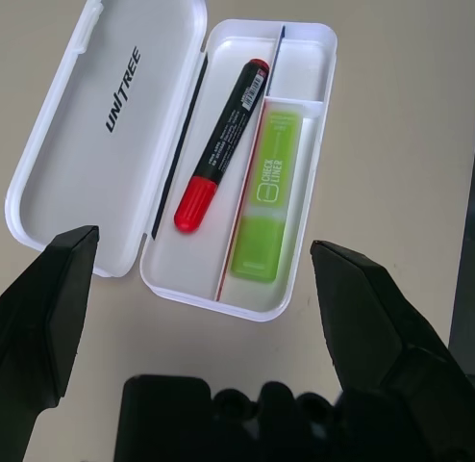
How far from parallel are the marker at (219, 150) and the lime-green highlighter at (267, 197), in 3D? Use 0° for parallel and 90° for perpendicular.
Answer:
12 deg
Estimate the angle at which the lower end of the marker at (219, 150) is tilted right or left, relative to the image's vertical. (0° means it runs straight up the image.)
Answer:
left by 25 deg
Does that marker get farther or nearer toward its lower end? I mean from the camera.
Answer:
nearer
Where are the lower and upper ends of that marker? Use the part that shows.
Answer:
(181, 231) and (262, 60)
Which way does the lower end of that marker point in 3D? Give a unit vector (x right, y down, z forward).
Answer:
x=-0.39, y=0.89, z=-0.26
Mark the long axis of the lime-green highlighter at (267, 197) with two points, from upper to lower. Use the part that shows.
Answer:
(283, 110) and (251, 279)
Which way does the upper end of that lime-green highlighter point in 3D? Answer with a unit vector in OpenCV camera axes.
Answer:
x=0.19, y=-0.94, z=0.28
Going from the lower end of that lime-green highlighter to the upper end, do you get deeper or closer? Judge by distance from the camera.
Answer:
deeper
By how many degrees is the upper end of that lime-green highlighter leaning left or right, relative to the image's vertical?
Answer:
right by 11 deg
